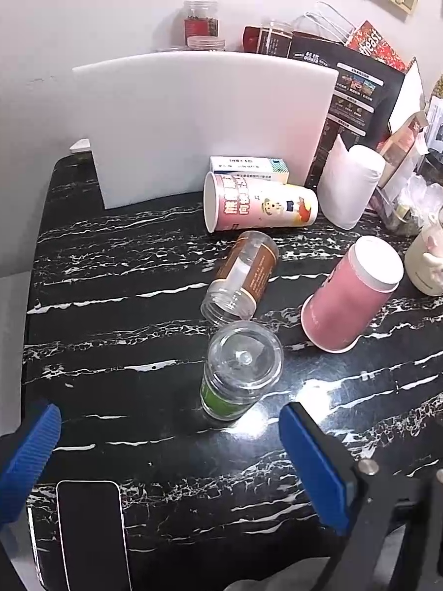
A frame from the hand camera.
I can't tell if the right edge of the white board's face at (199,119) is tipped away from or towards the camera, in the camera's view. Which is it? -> away from the camera
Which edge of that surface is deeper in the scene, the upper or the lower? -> the lower edge
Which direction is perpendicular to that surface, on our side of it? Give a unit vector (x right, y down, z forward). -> (0.15, 0.88, -0.45)
